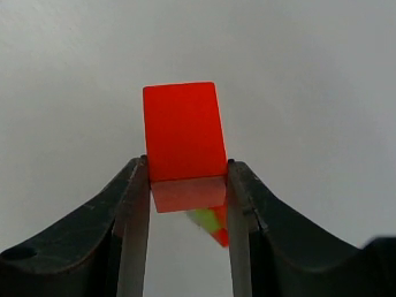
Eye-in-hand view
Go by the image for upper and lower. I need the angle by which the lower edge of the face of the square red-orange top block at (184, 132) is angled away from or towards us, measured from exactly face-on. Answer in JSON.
{"direction": "towards", "degrees": 21}

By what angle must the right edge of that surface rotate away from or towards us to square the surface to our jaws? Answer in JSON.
{"turn": "towards", "degrees": 5}

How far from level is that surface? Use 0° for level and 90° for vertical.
31°

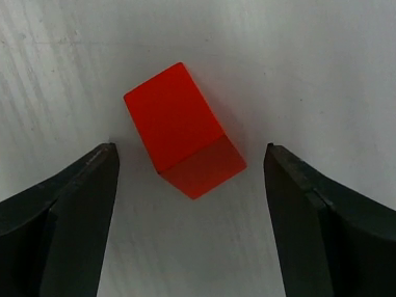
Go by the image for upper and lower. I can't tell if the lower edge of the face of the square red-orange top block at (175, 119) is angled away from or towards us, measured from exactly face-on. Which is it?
towards

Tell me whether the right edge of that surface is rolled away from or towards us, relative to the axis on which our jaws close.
towards

